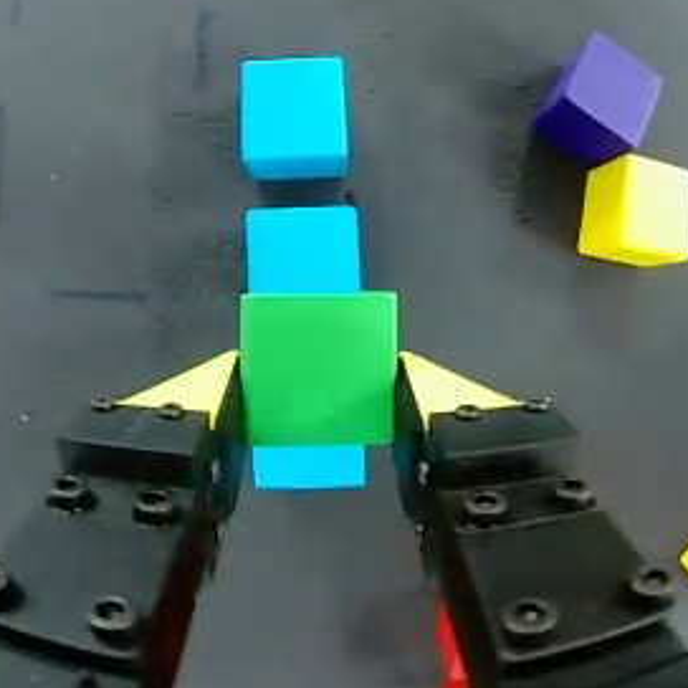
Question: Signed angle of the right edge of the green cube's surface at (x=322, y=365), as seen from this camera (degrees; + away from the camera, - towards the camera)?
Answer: 1

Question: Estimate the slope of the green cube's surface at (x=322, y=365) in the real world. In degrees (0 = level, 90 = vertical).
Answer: 12°

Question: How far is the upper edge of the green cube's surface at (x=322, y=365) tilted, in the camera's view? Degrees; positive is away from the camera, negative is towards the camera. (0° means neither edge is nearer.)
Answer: 3

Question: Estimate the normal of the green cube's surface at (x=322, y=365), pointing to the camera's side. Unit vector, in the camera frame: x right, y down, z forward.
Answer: x=0.06, y=-0.09, z=-0.99

